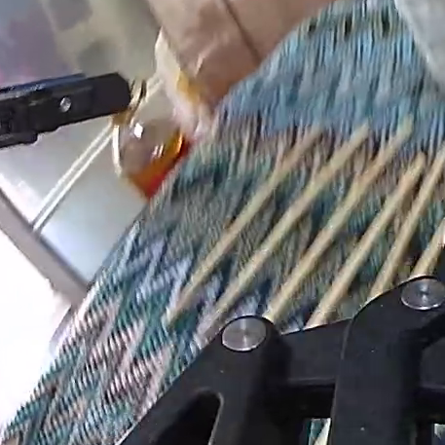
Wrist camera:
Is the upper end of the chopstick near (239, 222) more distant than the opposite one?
Yes
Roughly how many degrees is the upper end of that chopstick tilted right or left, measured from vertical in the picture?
38 deg right
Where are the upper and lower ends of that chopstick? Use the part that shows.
(317, 126) and (167, 320)
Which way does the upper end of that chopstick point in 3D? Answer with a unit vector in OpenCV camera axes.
x=0.64, y=-0.75, z=0.19
